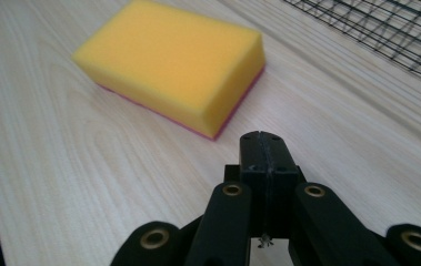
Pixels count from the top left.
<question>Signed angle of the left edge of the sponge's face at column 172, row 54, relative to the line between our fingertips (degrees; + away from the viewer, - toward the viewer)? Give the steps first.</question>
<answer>Normal (right, down, forward): (-0.22, -0.46, -0.86)
Line between the fingertips: (1.00, 0.01, -0.09)
Result: 8</answer>
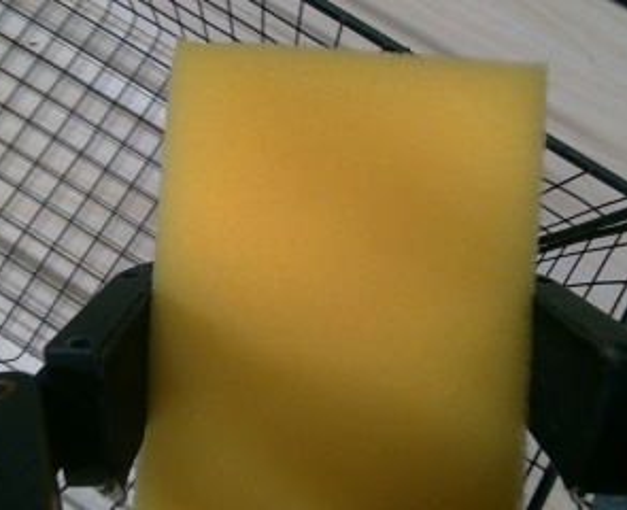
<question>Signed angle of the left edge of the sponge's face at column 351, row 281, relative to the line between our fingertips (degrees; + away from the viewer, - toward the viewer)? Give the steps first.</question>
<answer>Normal (right, down, forward): (0.06, 0.00, -1.00)
Line between the fingertips: (1.00, 0.01, 0.07)
Result: 1</answer>
